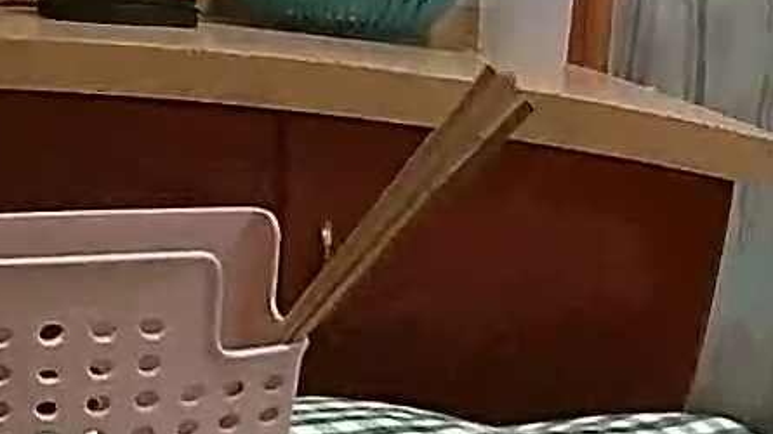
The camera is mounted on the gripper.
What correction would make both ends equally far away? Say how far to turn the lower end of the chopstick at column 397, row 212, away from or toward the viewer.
turn it toward the viewer by 14 deg
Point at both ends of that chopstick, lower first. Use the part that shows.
column 278, row 342 and column 513, row 80
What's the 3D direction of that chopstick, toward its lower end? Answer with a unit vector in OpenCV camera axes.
(-0.66, 0.71, 0.25)
